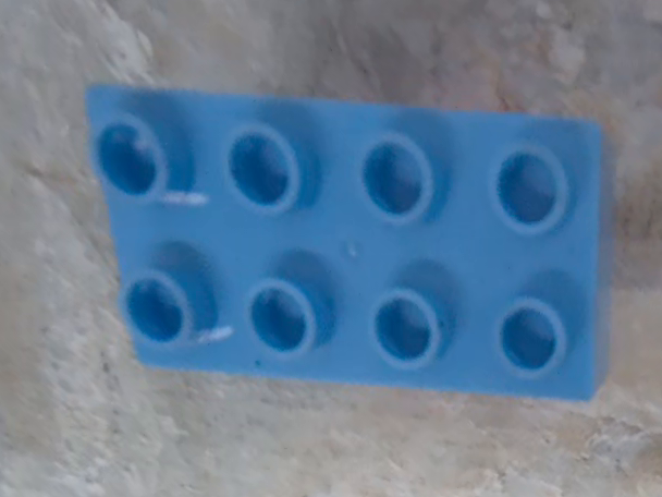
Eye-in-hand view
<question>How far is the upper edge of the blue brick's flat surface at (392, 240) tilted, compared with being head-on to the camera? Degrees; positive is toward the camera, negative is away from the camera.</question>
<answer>2</answer>
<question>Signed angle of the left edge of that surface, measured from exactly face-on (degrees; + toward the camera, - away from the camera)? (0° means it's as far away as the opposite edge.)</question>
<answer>-22</answer>
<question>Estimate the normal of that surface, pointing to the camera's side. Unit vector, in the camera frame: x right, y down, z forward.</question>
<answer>[-0.44, 0.04, -0.90]</answer>
